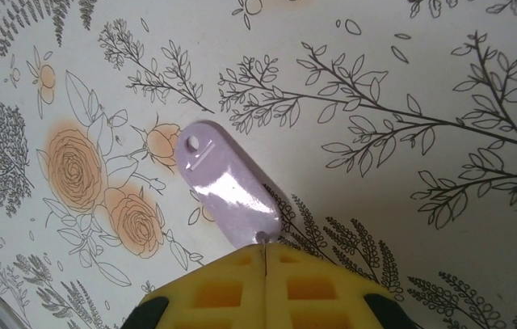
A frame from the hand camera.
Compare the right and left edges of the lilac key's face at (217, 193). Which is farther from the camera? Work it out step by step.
Normal (right, down, forward): x=-0.45, y=0.20, z=-0.87
Result: The left edge

